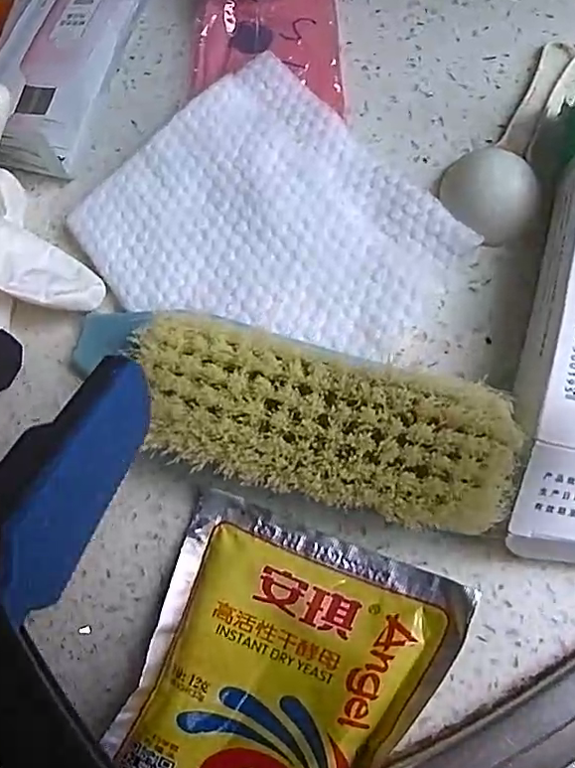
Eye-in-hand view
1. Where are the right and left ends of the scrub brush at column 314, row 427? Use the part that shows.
column 516, row 476 and column 119, row 359
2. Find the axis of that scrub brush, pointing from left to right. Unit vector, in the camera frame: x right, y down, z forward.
(0.94, 0.28, -0.17)
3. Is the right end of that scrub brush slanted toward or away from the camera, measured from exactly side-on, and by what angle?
Toward by 7°.
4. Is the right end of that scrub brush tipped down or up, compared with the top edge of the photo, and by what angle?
Down by 16°.
